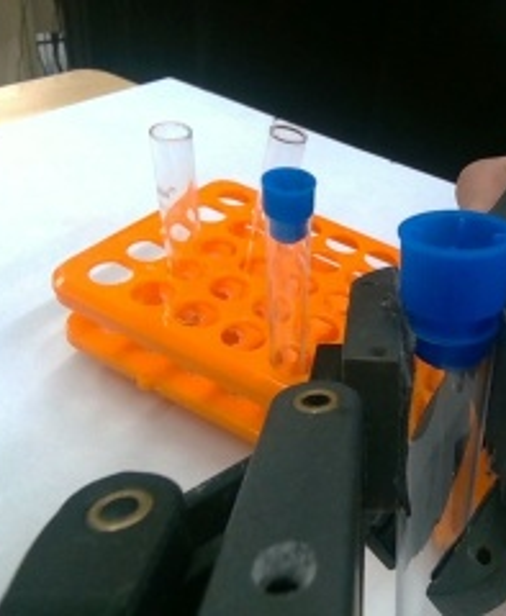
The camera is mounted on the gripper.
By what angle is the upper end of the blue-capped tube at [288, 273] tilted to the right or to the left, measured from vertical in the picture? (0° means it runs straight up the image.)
to the left by 1°
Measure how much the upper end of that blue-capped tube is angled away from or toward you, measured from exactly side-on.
toward me by 42°
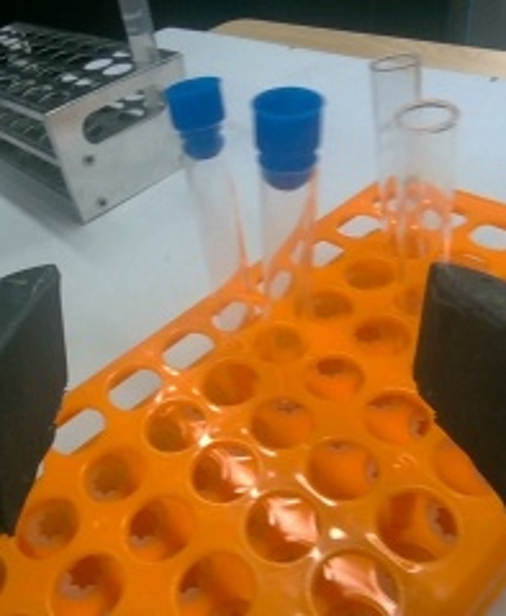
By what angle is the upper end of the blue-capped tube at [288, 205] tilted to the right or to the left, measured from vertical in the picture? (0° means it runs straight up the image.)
0°
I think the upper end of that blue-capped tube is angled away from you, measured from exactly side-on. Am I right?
no
